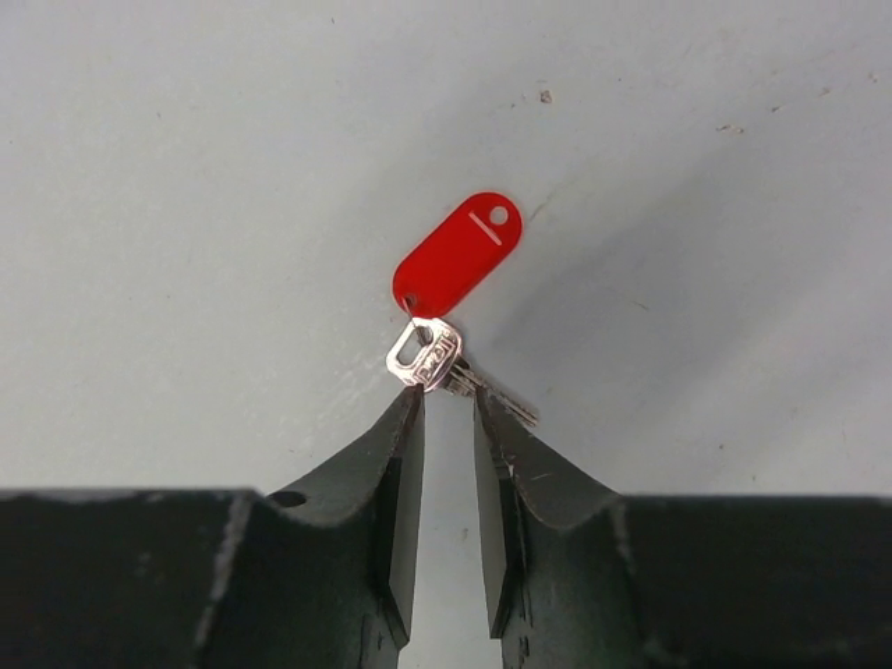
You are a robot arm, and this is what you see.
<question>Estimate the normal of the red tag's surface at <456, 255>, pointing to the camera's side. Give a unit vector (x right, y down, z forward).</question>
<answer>x=-0.08, y=0.01, z=-1.00</answer>
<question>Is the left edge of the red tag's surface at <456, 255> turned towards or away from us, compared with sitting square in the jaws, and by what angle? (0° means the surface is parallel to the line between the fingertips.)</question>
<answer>away by 3 degrees</answer>
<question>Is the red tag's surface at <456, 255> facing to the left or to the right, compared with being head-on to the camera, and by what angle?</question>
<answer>left by 3 degrees</answer>
